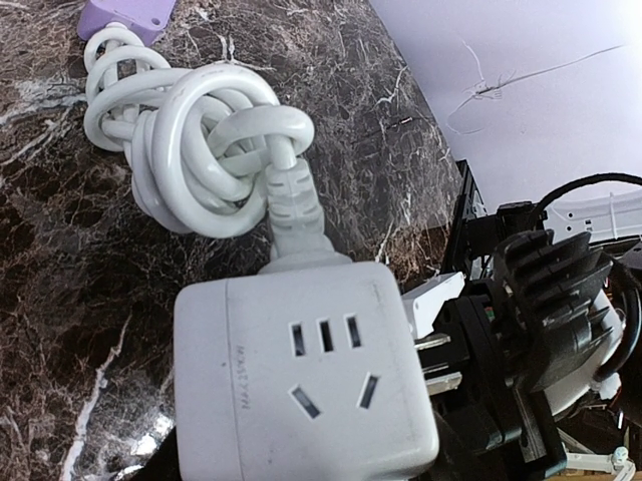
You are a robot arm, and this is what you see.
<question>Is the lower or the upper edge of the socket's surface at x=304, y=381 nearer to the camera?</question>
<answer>Lower.</answer>
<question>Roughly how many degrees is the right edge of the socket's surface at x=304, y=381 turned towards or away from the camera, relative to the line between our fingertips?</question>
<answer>Away by 3 degrees.</answer>
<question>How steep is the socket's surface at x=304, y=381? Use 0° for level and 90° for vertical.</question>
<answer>49 degrees.</answer>
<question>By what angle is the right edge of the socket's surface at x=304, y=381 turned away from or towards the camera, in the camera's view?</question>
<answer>0 degrees.</answer>
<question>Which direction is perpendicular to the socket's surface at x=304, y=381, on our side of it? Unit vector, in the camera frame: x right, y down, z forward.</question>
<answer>(0.04, -0.57, -0.82)</answer>
